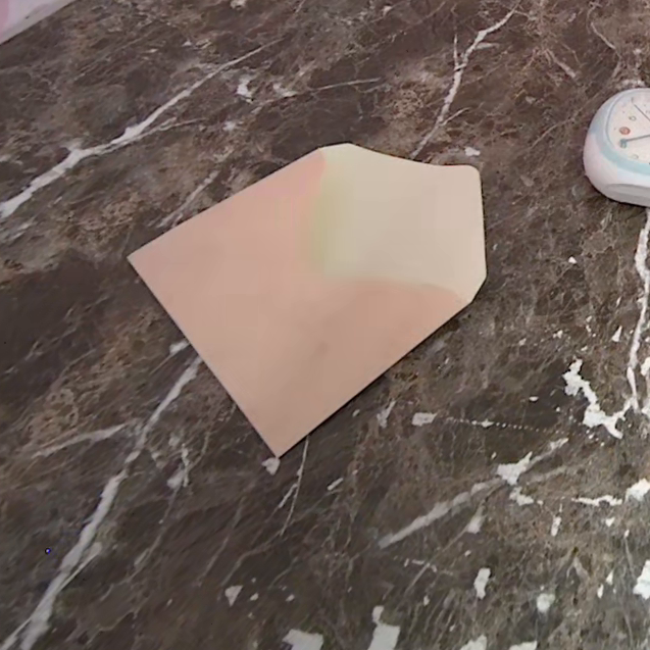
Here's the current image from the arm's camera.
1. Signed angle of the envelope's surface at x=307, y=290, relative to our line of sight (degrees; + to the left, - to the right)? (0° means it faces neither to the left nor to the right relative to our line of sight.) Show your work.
Normal (right, down, forward): (-0.27, -0.50, -0.82)
Result: 19
